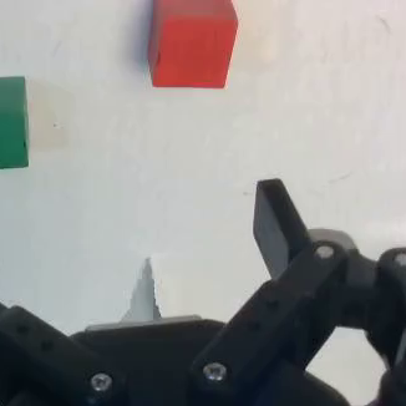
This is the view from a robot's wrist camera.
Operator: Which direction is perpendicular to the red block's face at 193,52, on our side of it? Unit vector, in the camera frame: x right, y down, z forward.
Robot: x=0.13, y=0.62, z=-0.77
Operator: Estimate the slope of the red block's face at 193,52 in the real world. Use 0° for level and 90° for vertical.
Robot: 0°
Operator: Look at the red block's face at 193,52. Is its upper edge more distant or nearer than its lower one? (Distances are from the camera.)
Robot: nearer
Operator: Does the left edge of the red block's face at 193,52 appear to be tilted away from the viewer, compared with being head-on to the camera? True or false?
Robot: false
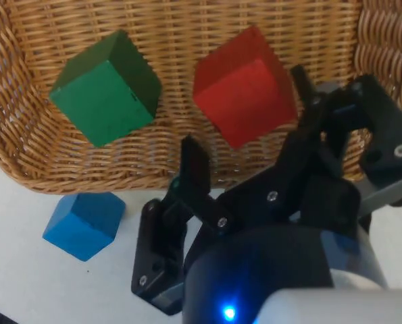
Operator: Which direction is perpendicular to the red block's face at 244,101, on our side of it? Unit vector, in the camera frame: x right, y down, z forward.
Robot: x=-0.09, y=0.63, z=-0.77
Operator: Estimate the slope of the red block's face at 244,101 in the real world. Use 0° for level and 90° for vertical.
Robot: 2°
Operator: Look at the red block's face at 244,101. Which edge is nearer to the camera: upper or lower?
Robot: the upper edge
